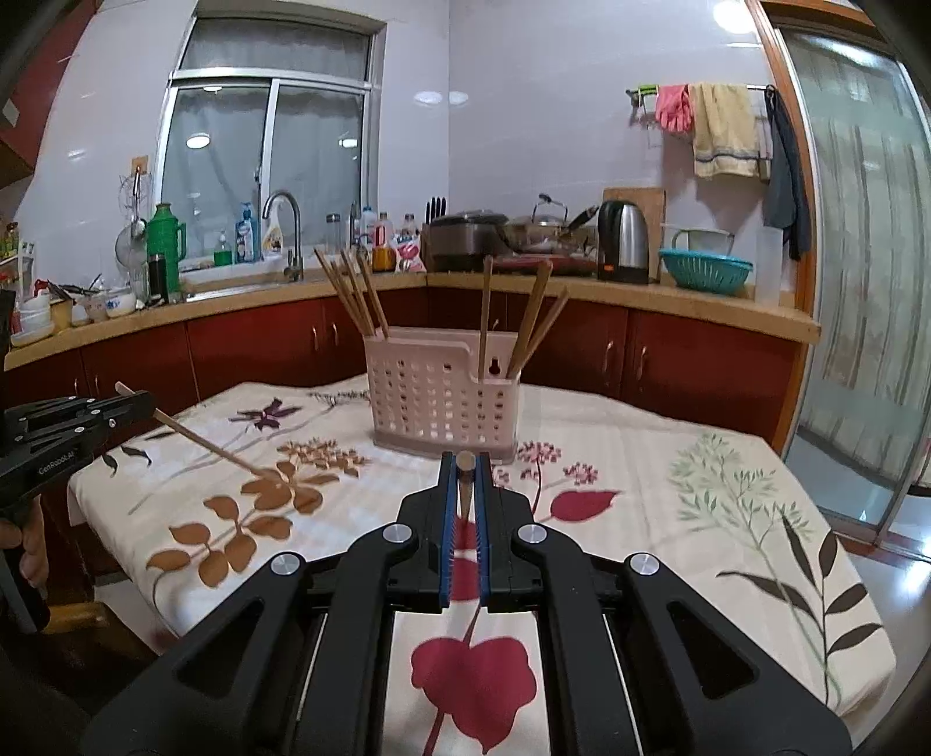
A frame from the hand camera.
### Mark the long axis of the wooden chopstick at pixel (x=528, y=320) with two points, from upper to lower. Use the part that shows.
(x=548, y=260) and (x=508, y=379)

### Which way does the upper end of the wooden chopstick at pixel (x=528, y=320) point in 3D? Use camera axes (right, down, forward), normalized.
x=0.19, y=-0.74, z=-0.65

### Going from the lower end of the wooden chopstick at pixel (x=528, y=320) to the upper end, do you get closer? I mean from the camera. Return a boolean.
true

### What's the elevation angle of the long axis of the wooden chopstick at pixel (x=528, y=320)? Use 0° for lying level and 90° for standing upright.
65 degrees

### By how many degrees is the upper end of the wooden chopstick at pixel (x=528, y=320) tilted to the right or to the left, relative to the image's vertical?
right by 19 degrees

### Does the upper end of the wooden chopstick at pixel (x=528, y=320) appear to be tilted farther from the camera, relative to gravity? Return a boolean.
false

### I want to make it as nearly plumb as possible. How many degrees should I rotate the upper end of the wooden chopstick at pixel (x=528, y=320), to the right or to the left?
turn it left by 15 degrees

